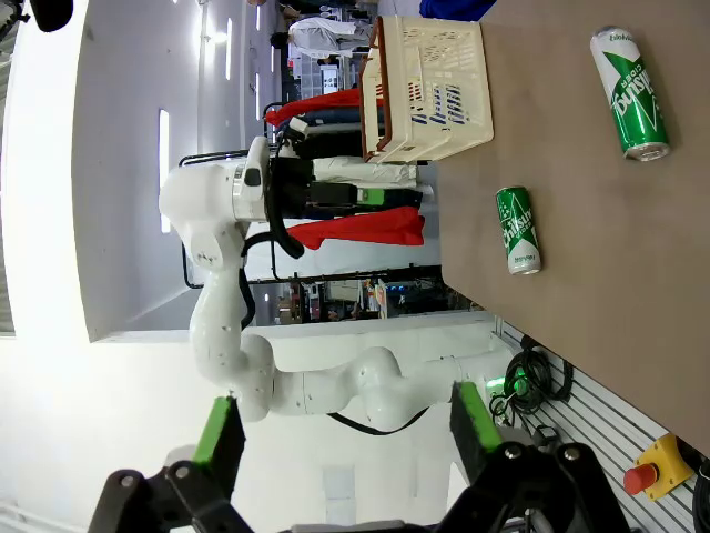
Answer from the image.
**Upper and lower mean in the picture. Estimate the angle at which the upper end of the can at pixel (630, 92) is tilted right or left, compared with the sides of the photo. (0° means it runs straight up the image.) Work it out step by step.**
Ends: upper (606, 26); lower (647, 161)
Result: 17° left.

